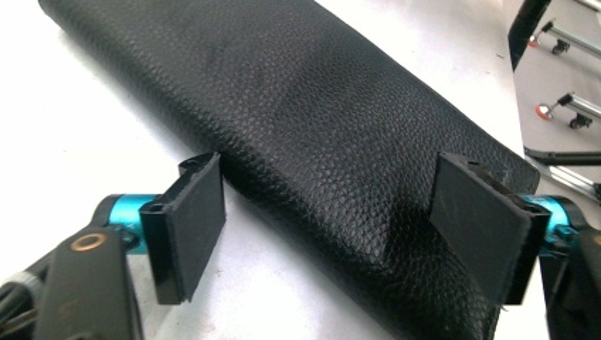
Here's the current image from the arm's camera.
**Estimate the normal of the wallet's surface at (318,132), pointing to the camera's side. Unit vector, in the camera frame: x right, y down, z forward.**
(0.25, -0.46, -0.85)

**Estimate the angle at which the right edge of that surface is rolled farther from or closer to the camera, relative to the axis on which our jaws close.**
Farther from the camera by 14 degrees.

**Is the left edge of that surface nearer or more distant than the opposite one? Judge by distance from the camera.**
Nearer.

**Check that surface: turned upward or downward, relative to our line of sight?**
Upward.

